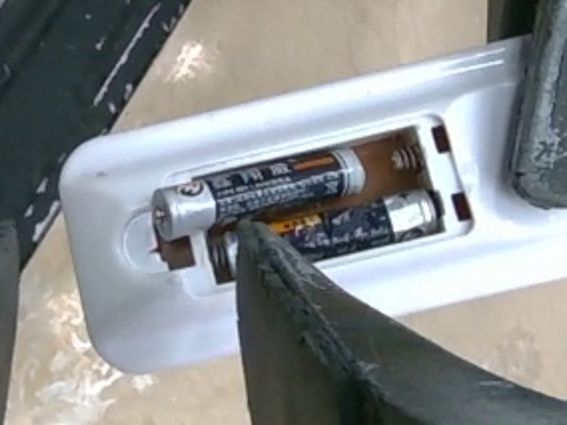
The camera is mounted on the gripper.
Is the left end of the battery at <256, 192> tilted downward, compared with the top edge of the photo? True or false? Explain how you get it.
Ends: left <152, 217>; right <363, 166>
Result: true

